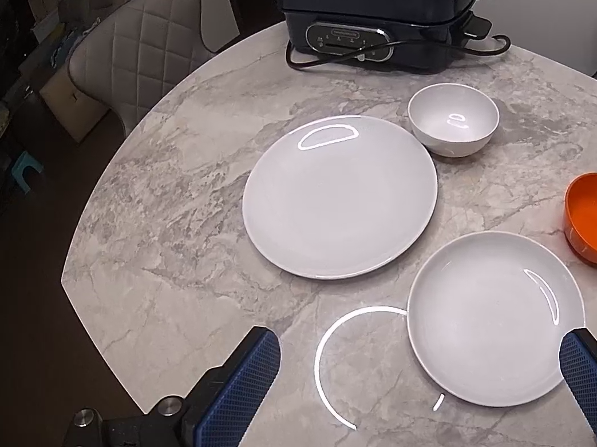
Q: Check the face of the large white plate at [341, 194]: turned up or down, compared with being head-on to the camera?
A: up
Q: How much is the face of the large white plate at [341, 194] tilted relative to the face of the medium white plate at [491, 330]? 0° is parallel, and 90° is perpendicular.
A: 1°
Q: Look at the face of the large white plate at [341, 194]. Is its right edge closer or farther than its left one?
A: closer
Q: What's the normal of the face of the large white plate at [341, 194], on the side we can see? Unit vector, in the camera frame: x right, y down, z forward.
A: x=-0.26, y=-0.50, z=-0.83
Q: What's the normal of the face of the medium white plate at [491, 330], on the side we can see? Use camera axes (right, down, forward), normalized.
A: x=-0.27, y=-0.51, z=-0.82
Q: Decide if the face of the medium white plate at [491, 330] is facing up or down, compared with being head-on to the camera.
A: up
